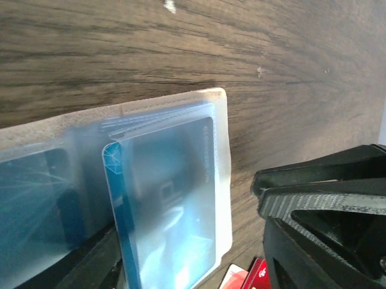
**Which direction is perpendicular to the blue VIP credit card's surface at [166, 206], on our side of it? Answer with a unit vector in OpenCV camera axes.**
[0.72, 0.14, -0.68]

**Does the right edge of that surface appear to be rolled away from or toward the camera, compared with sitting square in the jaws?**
Away.

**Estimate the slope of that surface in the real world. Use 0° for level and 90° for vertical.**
4 degrees.

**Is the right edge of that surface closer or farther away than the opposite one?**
Farther away.

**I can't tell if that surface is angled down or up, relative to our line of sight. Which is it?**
Down.

